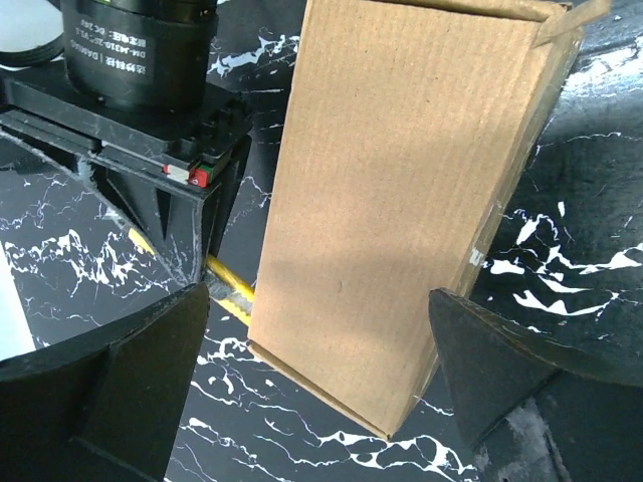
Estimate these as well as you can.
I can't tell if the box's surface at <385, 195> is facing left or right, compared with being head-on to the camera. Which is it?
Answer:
Left
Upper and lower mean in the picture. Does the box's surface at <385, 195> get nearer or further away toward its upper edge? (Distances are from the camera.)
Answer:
Nearer
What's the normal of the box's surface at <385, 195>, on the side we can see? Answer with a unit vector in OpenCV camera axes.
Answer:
(-0.54, 0.24, -0.81)
